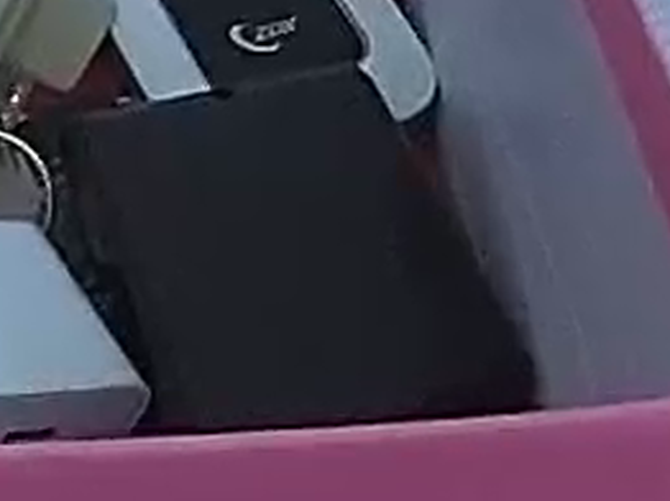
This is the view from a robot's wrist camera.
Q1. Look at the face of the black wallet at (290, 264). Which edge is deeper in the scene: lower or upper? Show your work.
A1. Normal (right, down, forward): (0.10, -0.73, -0.68)
Result: the upper edge

